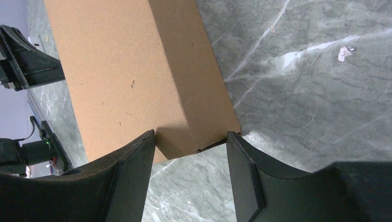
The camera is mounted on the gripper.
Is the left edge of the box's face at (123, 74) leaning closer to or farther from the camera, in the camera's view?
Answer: Farther
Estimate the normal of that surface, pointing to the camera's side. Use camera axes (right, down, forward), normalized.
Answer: (-0.63, 0.14, -0.76)
